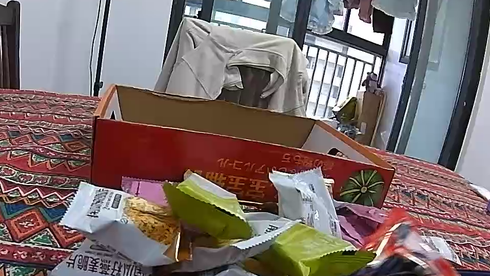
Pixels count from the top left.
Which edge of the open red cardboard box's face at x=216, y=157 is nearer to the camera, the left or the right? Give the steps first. Normal (right, down, forward): [0.24, 0.31, -0.92]
Result: left
